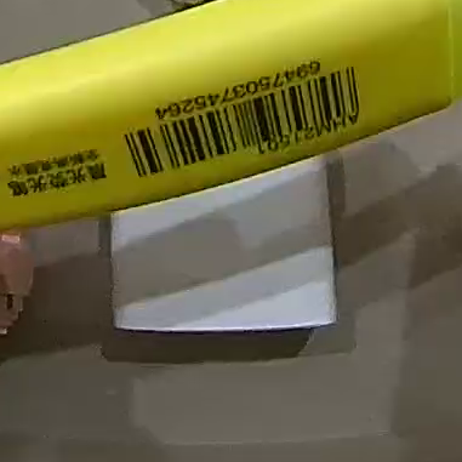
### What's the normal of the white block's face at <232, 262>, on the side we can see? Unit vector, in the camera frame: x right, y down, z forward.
x=0.01, y=0.02, z=-1.00

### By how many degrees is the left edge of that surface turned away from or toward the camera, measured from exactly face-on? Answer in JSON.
{"direction": "toward", "degrees": 1}

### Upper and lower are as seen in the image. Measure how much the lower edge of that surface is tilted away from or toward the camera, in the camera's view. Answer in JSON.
{"direction": "away", "degrees": 4}

